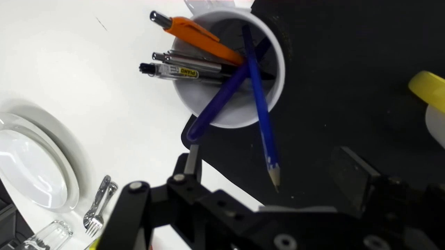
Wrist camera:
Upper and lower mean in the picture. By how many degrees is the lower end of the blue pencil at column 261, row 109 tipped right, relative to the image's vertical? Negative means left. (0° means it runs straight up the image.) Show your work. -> Ends: lower column 278, row 191; upper column 245, row 25
Result: 11
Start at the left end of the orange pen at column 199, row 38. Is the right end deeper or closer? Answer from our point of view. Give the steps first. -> Ends: right column 243, row 61; left column 150, row 13
Axis, left to right (right, down, forward): [0.63, 0.10, 0.77]
Result: Deeper
